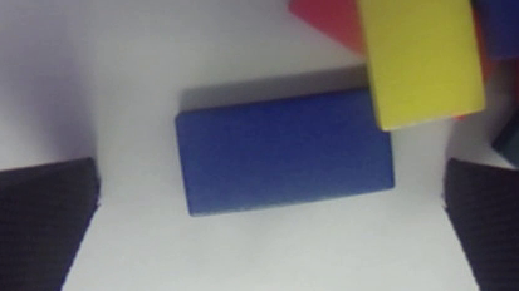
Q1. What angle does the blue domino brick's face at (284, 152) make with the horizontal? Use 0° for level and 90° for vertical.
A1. 1°

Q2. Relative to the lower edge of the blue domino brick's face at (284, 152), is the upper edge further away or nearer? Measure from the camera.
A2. nearer

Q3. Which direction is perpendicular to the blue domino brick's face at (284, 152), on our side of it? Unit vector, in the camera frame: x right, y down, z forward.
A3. [-0.02, 0.23, -0.97]

